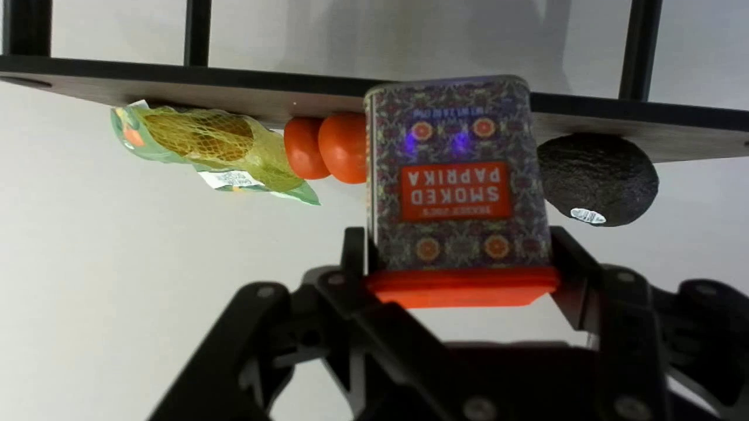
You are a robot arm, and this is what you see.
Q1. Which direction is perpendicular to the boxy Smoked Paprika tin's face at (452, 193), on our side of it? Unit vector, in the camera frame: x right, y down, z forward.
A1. [-0.11, -0.35, -0.93]

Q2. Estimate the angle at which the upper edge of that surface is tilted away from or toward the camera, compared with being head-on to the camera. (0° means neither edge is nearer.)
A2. away from the camera by 23°

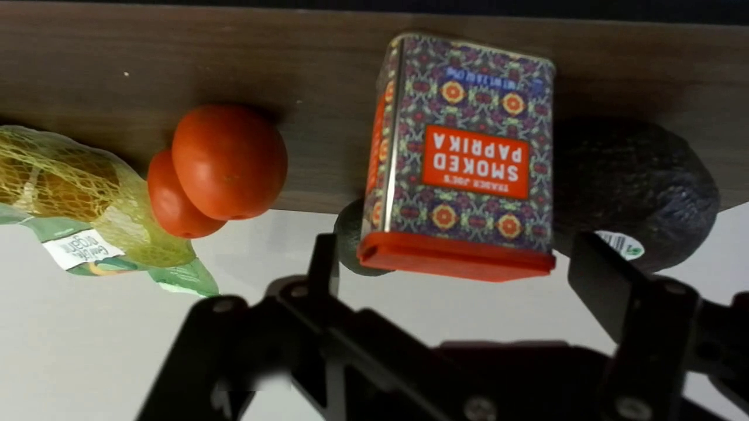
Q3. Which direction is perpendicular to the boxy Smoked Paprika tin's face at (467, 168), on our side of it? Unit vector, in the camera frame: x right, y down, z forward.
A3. [0.17, -0.19, -0.97]

